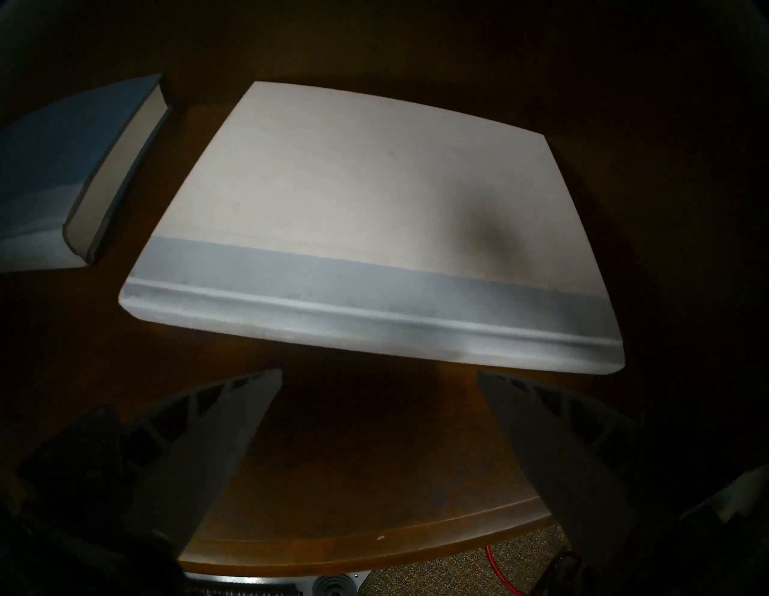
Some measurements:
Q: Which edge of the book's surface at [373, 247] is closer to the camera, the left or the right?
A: the left edge
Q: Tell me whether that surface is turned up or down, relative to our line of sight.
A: up
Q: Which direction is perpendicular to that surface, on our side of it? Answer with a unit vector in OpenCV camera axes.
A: [0.15, -0.46, -0.87]
